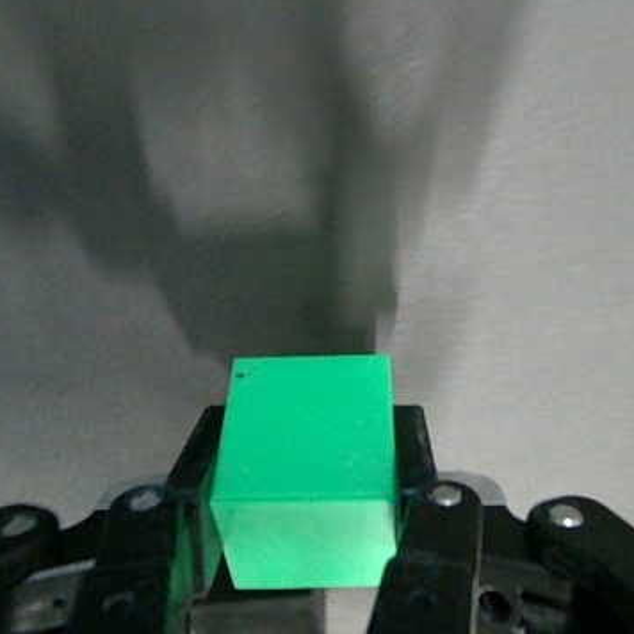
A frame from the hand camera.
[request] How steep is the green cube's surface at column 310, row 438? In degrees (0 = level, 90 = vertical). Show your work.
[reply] Normal (right, down, forward): x=-0.05, y=-0.66, z=-0.75
Up: x=0.00, y=0.69, z=-0.72
Result: 85 degrees
